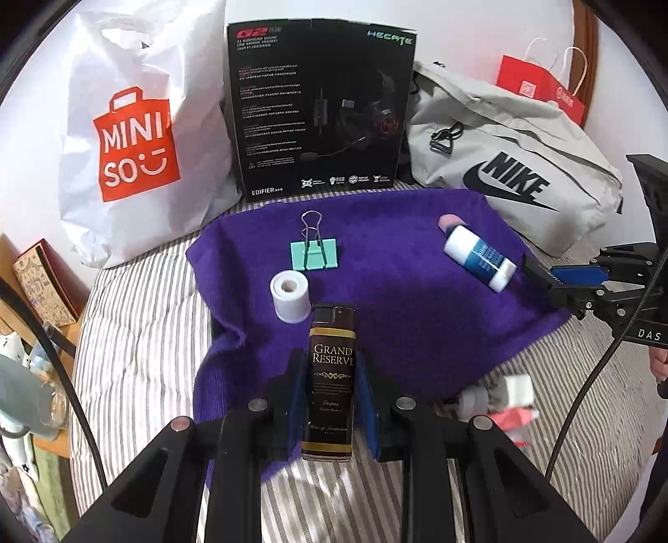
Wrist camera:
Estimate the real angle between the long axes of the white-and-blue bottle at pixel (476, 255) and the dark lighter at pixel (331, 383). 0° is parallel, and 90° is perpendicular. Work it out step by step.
Ends: right (508, 283); left (443, 228)
Axis, left to right (right, down, forward): (0.64, 0.62, -0.45)
Other ends: upper (334, 303); lower (328, 461)
Other axis, lower to upper: (0.03, -0.83, 0.55)
Result: 42 degrees.
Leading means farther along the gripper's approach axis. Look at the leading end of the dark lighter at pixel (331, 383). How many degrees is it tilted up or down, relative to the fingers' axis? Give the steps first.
Ends: upper (334, 303); lower (328, 461)
Axis, lower to upper (right, down, forward): (0.03, -0.83, 0.55)
Fingers: (-0.03, -0.20, 0.98)
Result: Up by 45 degrees.
